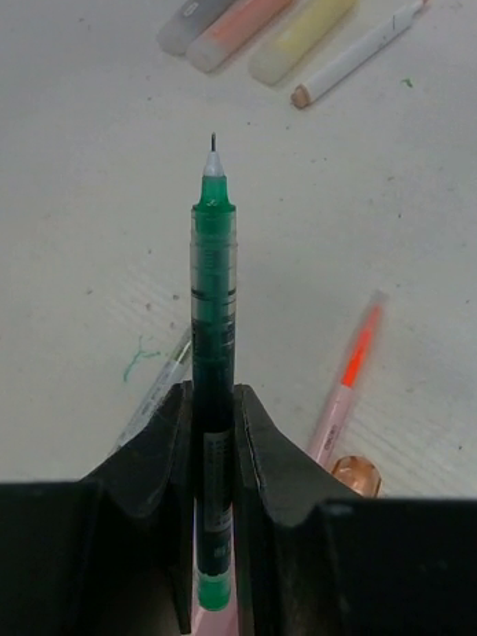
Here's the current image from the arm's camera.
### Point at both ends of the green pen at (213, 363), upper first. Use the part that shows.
(212, 133) and (215, 610)

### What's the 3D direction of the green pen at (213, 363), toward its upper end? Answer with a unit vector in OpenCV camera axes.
(0.01, -0.94, -0.35)

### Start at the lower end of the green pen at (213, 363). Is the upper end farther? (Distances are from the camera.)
no

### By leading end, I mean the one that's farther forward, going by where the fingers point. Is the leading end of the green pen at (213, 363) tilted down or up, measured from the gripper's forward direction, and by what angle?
60° up

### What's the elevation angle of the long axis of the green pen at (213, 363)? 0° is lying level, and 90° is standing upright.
42°

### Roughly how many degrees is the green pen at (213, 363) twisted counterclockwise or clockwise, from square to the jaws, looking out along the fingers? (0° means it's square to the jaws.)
0°

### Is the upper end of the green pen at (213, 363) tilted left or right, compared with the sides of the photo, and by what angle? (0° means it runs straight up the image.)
0°

